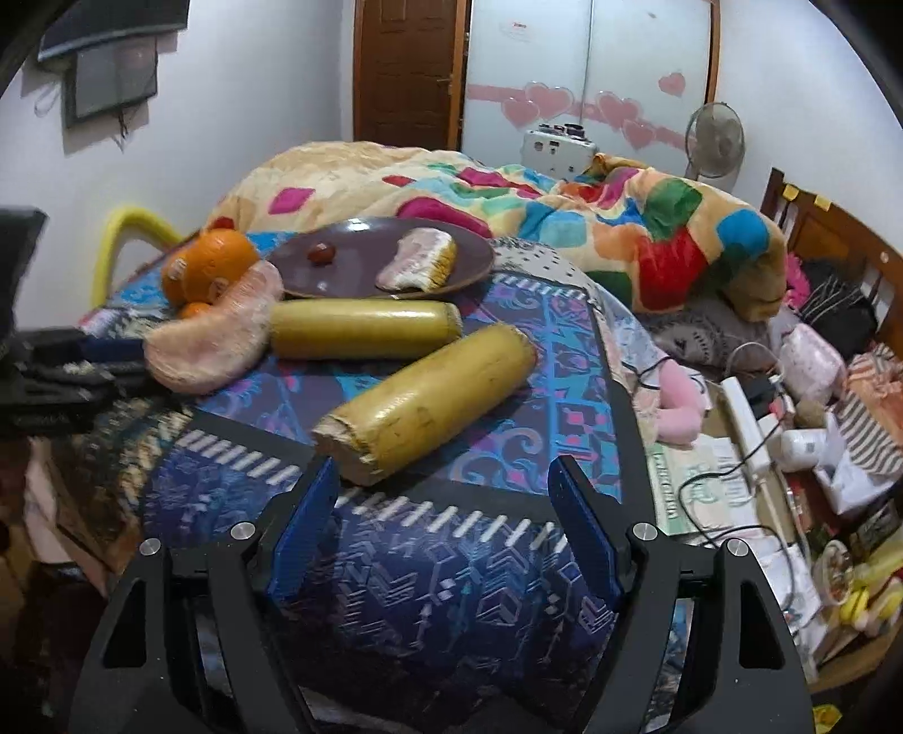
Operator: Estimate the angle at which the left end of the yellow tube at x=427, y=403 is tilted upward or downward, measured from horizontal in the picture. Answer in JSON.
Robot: {"direction": "down", "degrees": 33}
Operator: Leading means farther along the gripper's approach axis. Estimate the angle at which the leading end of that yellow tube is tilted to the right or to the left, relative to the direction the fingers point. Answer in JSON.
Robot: {"direction": "right", "degrees": 51}
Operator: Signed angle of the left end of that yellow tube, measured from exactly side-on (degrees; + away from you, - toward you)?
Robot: -30
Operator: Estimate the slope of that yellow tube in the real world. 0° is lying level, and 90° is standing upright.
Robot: 1 degree
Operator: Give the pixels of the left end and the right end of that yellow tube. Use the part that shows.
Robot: x=327, y=466 and x=527, y=337
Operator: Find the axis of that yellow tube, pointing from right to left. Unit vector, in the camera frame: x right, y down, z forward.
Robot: (-0.72, 0.44, -0.54)
